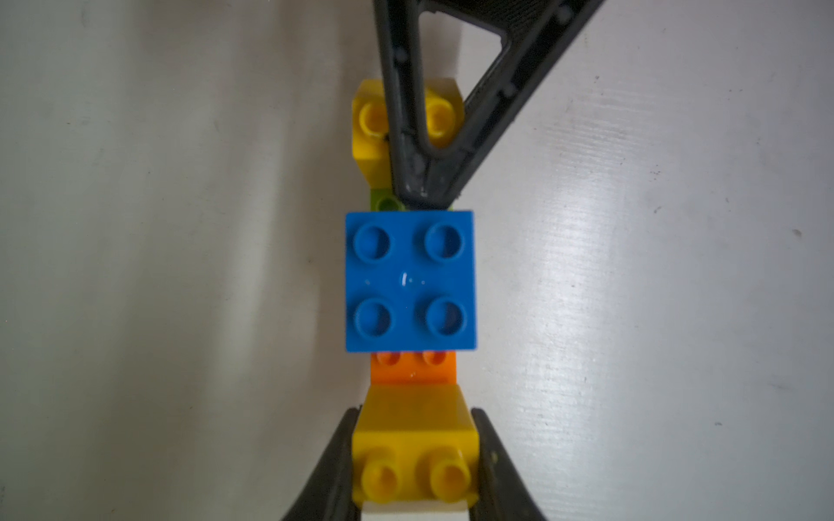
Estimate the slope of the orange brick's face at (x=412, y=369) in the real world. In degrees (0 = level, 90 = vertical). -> 2 degrees
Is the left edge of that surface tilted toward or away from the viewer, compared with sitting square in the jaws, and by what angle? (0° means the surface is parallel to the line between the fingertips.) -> 1 degree away from the viewer
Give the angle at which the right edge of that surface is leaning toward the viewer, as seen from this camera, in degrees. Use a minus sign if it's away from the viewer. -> 2
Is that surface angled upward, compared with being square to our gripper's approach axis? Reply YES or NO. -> YES
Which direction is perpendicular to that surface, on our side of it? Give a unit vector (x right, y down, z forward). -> [-0.01, -0.05, -1.00]
